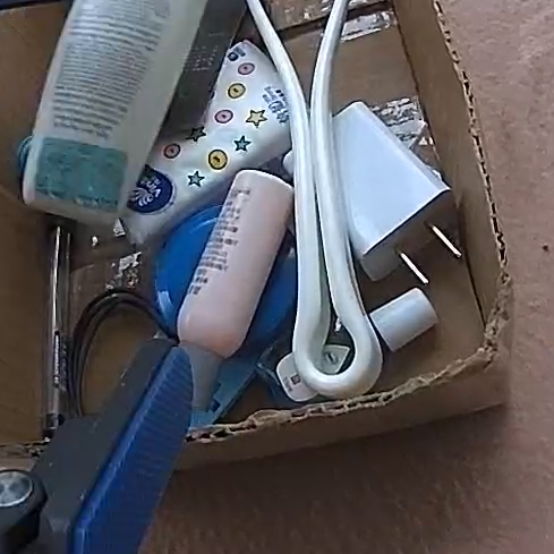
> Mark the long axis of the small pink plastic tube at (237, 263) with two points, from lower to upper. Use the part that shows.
(203, 351) and (272, 174)
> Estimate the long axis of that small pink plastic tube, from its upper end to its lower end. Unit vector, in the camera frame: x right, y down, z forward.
x=-0.34, y=0.91, z=-0.23
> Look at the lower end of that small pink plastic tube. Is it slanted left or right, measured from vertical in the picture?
Left
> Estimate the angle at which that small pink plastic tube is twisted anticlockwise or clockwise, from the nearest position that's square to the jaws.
Clockwise by 22°
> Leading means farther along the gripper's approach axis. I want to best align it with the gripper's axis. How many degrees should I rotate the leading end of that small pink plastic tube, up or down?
Turn it down by 50°
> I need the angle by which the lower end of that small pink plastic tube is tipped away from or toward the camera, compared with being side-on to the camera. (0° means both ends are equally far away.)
Toward the camera by 13°
